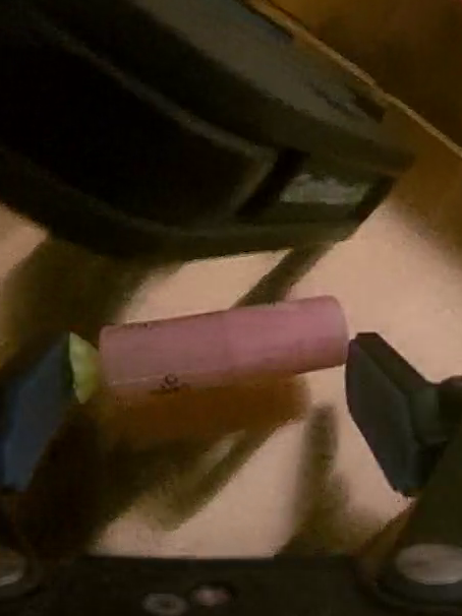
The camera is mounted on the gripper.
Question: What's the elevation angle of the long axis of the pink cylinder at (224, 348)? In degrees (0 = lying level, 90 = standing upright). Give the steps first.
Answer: Ends: left (100, 367); right (348, 326)
Axis, right to left (right, down, forward): (-0.98, 0.16, -0.09)
Up: (0.04, -0.34, -0.94)
Result: 1°

